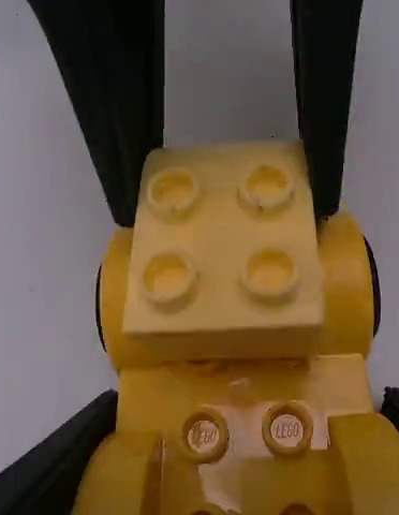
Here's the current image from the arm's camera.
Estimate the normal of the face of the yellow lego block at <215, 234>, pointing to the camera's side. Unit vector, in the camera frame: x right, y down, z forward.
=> (-0.14, -0.49, -0.86)
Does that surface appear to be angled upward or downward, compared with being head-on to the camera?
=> up
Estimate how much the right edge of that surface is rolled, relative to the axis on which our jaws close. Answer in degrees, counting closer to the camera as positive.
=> 1
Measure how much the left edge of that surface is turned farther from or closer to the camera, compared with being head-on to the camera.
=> 8° farther
